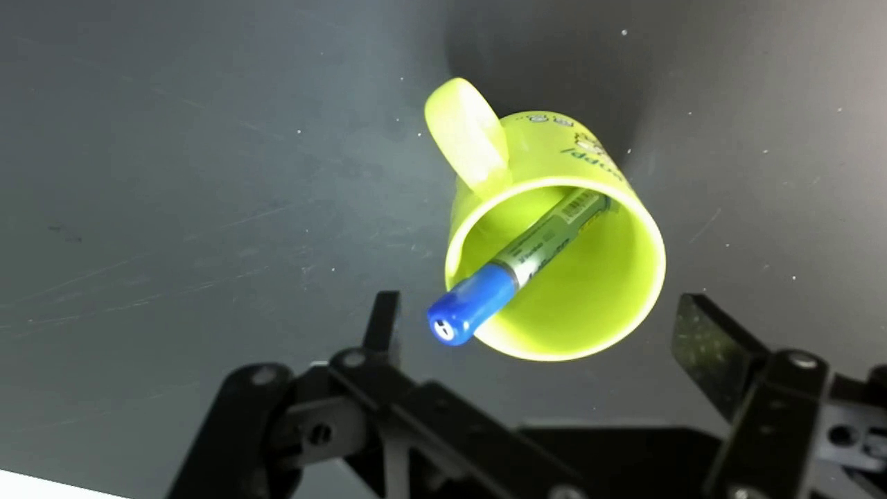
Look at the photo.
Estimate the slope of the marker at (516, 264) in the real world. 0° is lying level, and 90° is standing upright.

53 degrees

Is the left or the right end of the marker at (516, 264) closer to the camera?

The left end

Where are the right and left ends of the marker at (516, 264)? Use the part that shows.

(600, 189) and (435, 335)

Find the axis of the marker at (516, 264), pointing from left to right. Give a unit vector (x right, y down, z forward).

x=0.64, y=-0.48, z=0.60

